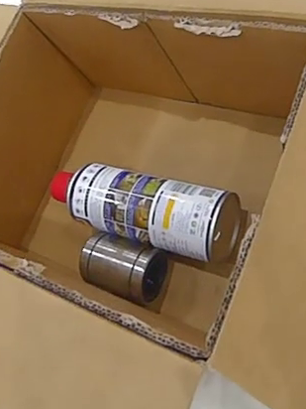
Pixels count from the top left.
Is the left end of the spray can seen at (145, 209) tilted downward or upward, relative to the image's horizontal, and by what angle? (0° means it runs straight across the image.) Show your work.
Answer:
Ends: left (52, 180); right (238, 238)
Result: up by 17 degrees
